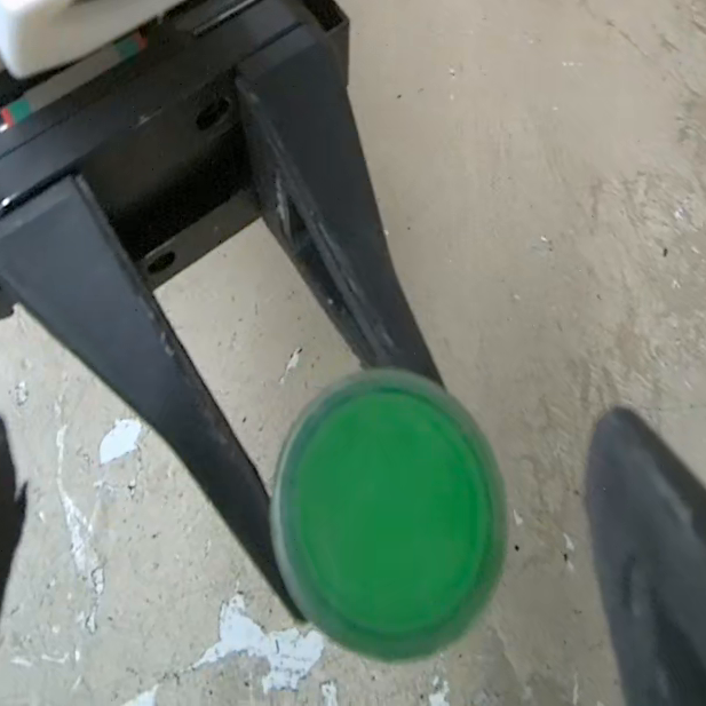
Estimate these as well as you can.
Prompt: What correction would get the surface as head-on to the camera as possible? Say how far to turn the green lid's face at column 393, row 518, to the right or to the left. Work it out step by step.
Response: Normal (right, down, forward): (0.06, -0.09, -0.99)
Result: Turn it 6 degrees left.

